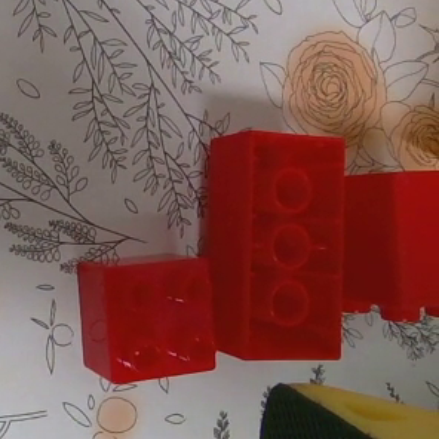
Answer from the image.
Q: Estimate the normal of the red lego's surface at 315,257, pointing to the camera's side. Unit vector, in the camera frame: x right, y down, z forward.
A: (0.53, 0.01, -0.85)
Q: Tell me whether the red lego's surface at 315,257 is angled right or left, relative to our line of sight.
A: Right.
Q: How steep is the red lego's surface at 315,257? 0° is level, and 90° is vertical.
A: 3 degrees.
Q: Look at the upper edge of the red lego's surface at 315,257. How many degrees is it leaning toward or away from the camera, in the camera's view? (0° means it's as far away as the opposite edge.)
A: Toward by 4 degrees.
